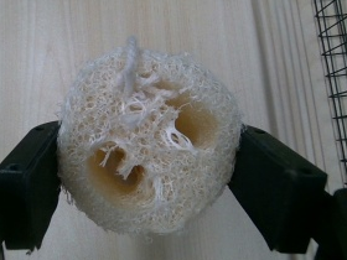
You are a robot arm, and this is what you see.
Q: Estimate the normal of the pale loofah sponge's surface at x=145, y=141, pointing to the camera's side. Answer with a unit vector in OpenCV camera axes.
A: (0.24, 0.12, -0.96)
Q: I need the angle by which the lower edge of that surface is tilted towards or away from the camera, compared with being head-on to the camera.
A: Away by 10°
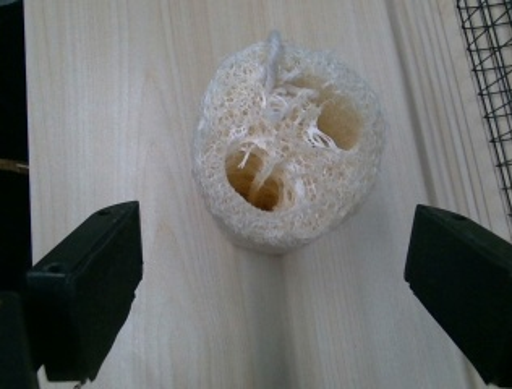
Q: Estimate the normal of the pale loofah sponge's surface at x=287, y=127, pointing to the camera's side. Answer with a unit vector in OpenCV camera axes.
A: (0.12, -0.04, -0.99)
